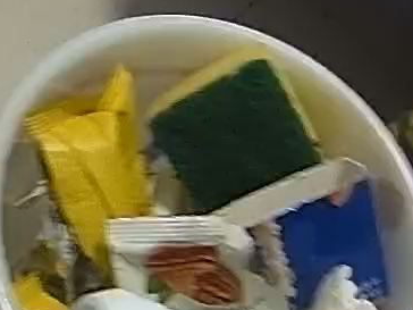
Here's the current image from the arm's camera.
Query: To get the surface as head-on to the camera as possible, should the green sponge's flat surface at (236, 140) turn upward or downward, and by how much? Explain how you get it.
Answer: Normal (right, down, forward): (-0.06, 0.29, -0.95)
Result: Turn it upward by 16°.
